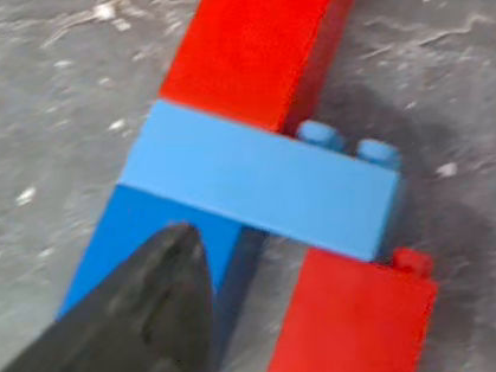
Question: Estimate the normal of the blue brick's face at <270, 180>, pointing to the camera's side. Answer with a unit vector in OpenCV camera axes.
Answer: x=-0.22, y=-0.09, z=-0.97

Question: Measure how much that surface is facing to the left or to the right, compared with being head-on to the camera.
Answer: 12° to the left

